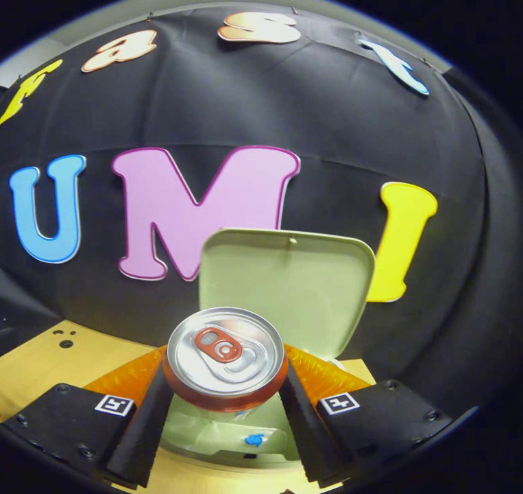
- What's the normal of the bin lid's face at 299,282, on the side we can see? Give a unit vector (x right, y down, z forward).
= [-0.06, 0.24, -0.97]
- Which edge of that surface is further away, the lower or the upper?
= Lower
